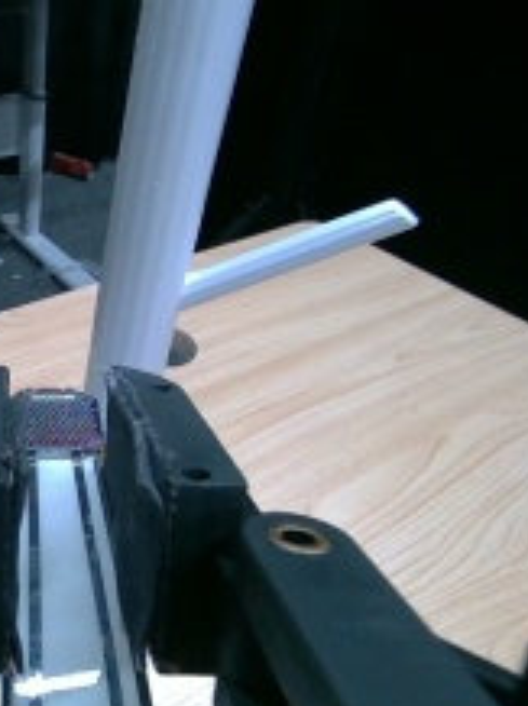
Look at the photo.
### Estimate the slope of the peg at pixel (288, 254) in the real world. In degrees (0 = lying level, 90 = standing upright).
34°

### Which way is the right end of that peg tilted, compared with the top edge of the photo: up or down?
Up

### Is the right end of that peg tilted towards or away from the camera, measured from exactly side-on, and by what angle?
5° towards

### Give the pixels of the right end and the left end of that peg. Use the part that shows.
(413, 207) and (179, 296)

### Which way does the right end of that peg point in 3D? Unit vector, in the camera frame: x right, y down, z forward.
[0.94, -0.31, -0.15]

